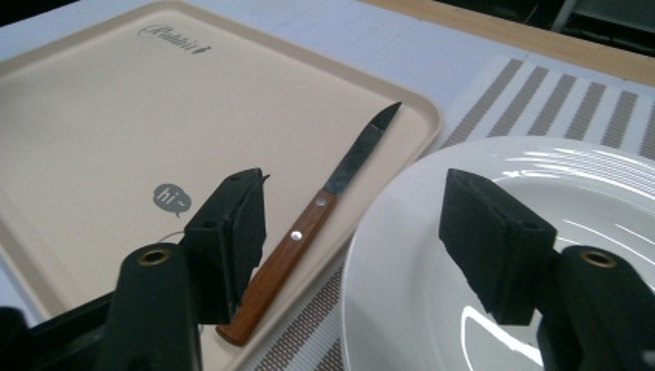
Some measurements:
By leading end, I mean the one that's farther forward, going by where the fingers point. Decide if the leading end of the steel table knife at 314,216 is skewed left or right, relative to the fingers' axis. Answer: right
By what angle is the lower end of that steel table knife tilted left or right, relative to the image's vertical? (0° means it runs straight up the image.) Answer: 35 degrees left
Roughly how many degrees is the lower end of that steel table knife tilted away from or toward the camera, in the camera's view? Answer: 35 degrees toward the camera
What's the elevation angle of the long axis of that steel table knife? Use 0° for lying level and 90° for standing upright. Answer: 2 degrees
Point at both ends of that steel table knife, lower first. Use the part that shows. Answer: 227,341 and 394,99
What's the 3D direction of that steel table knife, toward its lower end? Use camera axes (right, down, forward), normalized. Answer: x=-0.48, y=0.67, z=-0.56
